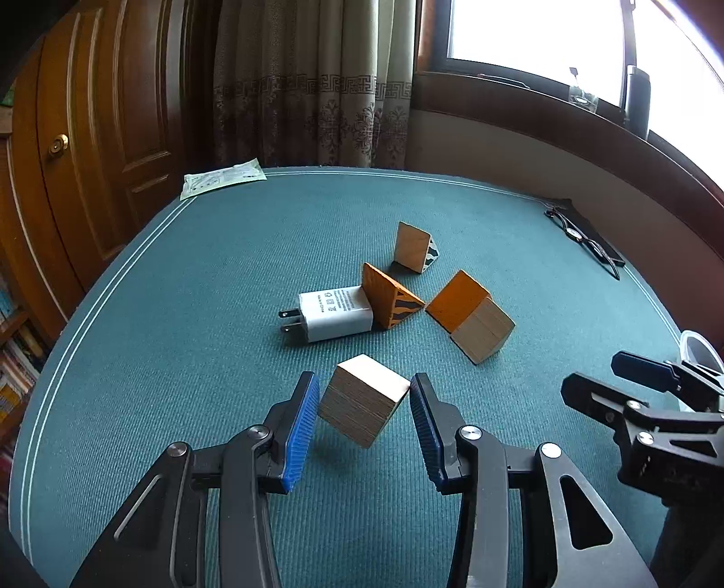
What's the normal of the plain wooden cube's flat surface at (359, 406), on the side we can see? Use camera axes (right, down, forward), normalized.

(-0.45, 0.10, -0.89)

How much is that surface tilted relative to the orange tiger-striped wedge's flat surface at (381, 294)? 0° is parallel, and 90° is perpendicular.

32°

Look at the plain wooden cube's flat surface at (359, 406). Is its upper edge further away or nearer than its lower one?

Nearer

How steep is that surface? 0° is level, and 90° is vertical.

61°

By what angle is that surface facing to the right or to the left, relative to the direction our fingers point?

To the left by 27°

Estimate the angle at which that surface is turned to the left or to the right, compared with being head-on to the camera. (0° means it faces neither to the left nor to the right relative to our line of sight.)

To the left by 30°

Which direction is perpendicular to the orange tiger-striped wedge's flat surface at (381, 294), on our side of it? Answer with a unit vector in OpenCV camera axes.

(-0.74, 0.40, -0.54)

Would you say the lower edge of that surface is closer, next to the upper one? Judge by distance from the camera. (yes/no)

No

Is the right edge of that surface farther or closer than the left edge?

Closer

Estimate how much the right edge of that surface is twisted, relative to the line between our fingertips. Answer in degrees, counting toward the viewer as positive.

48

